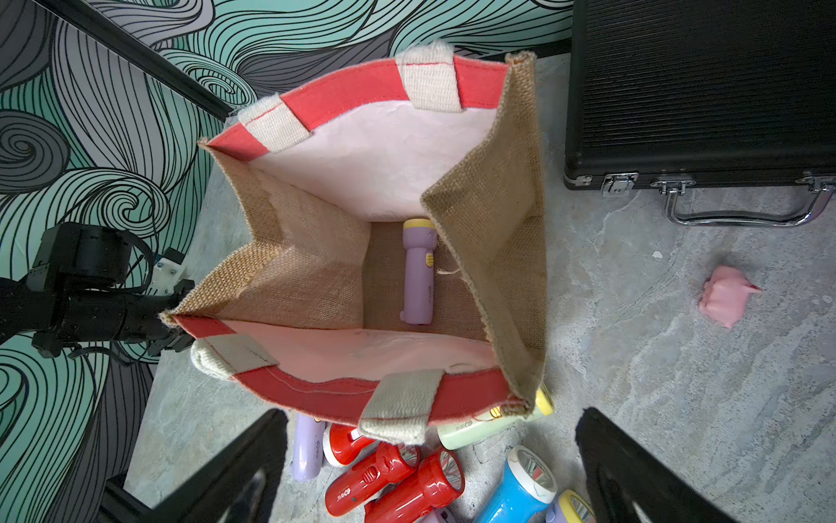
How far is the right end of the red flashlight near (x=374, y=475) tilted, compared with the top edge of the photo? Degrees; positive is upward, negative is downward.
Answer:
33
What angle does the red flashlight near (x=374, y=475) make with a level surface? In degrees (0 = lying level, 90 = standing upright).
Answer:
2 degrees
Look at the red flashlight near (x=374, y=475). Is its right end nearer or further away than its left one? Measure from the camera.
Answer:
nearer
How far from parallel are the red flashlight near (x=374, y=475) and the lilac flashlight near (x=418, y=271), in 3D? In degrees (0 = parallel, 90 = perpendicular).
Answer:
56 degrees
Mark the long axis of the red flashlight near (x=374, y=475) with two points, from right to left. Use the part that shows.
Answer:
(x=417, y=448) and (x=326, y=506)
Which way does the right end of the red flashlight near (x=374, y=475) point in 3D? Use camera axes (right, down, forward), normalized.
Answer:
(0.78, -0.58, -0.22)
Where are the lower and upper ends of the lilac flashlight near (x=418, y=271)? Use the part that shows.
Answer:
(x=418, y=324) and (x=419, y=218)
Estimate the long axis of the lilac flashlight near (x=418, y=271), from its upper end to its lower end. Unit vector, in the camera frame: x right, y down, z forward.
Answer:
(-0.01, 0.99, -0.12)
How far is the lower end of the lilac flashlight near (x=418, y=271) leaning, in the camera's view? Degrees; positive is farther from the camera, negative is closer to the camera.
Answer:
-5
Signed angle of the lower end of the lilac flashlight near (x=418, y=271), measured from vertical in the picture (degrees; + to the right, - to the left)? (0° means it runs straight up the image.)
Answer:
0
